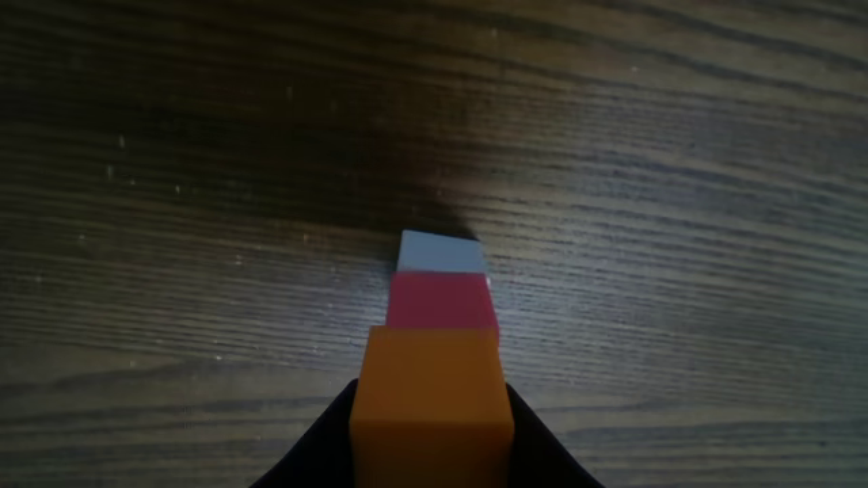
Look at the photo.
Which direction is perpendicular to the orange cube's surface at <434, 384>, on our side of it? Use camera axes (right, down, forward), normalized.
[0.05, -0.86, -0.51]
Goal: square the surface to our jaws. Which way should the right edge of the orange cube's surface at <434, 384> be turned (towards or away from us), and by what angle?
Turn it towards us by 3°.
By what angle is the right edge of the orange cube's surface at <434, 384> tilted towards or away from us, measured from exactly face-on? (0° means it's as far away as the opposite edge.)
Away by 4°.
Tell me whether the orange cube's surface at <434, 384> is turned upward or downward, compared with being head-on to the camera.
Up.
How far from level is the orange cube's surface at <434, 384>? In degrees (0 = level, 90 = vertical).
82°.
